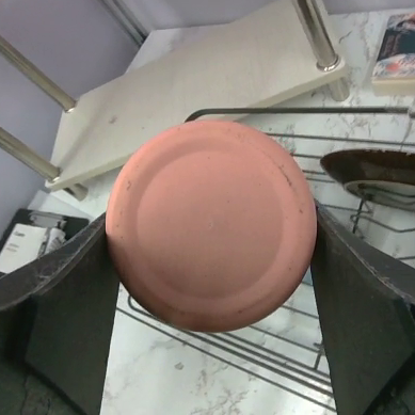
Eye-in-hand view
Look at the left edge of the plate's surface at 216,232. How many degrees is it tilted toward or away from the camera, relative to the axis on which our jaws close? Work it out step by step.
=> Normal (right, down, forward): [-0.09, 0.01, -1.00]
Line between the fingertips: [1.00, 0.00, -0.04]
Result: 3° away from the camera
